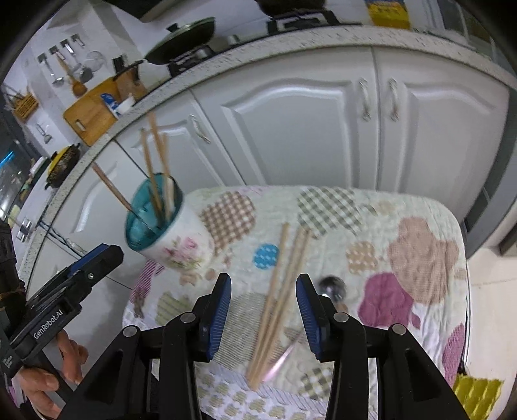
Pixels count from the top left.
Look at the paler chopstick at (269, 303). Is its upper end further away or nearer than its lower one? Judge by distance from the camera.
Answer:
further away
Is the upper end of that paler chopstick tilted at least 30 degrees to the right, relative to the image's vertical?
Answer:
no
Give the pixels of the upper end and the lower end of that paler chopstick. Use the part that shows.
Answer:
(286, 222) and (248, 381)
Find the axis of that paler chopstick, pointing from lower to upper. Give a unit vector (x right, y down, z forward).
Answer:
x=0.24, y=-0.78, z=0.57
